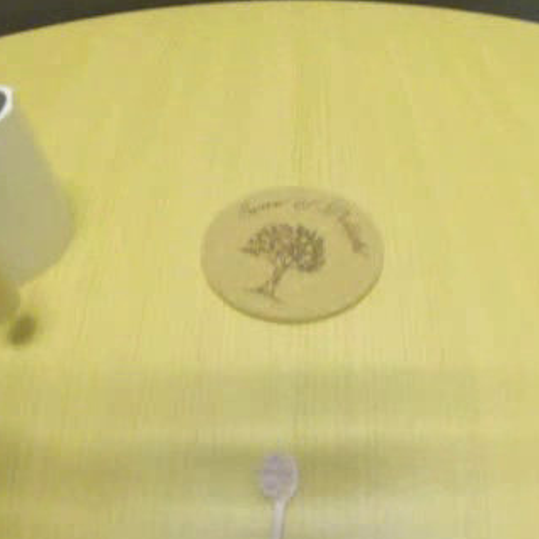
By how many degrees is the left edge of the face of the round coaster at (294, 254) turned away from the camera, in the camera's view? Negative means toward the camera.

1

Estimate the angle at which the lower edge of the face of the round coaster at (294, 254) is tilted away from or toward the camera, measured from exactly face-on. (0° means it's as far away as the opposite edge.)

40° toward the camera

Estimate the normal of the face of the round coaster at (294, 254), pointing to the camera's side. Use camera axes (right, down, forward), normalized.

[-0.05, -0.62, -0.78]

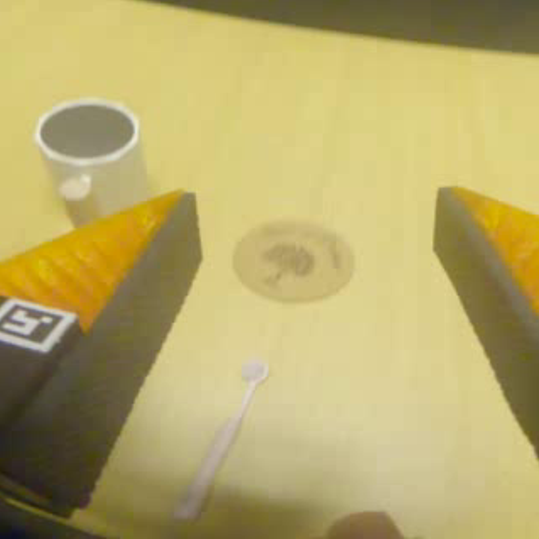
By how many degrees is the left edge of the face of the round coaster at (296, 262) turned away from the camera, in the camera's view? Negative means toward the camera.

-6

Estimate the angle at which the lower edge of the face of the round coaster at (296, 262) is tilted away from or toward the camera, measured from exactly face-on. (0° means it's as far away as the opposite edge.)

32° toward the camera

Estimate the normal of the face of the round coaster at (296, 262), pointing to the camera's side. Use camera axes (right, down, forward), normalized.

[0.05, -0.52, -0.85]

